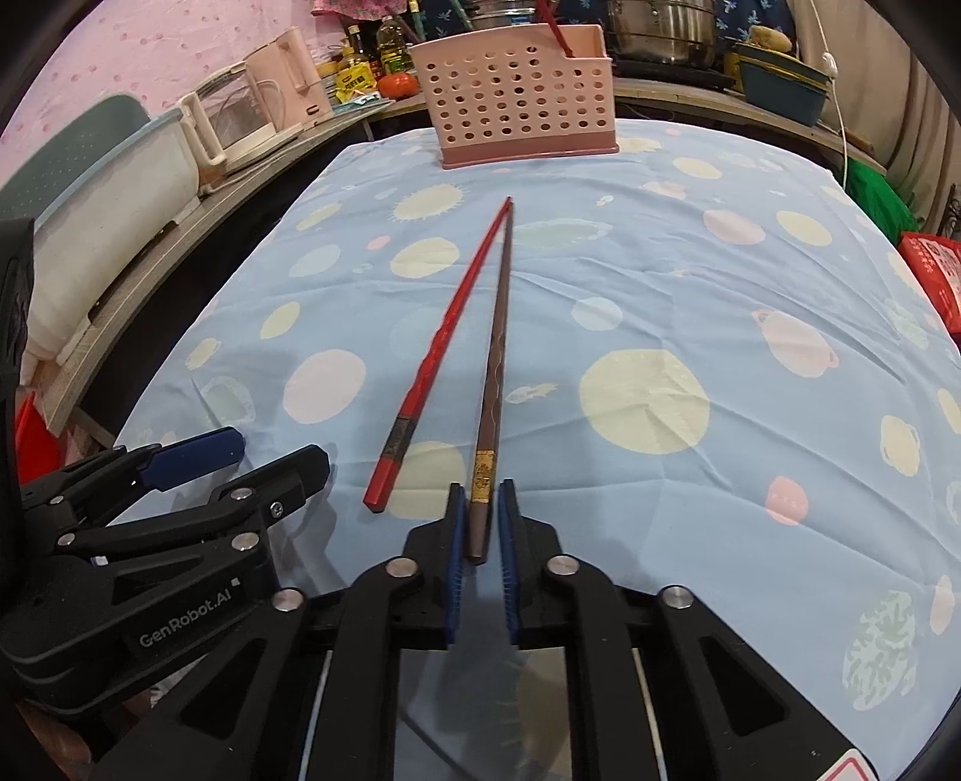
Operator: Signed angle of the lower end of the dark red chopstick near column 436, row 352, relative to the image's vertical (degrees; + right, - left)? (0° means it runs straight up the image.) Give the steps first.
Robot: Ends: lower column 371, row 511; upper column 508, row 197
Result: -24
